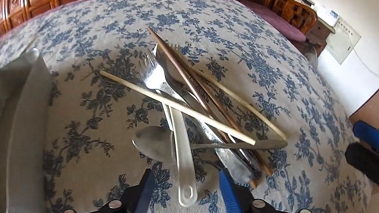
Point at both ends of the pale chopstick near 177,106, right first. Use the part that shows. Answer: 255,143 and 99,72
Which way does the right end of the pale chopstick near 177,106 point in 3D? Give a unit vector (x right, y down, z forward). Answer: x=0.83, y=0.37, z=-0.41
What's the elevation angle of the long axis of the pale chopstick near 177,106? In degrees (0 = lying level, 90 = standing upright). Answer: 14°
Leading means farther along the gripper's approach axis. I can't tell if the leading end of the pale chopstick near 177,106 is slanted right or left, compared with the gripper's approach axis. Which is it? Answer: Left
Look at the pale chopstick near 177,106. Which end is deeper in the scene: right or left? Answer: The left end
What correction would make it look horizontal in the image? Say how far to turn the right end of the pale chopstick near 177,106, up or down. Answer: Turn it 25° up
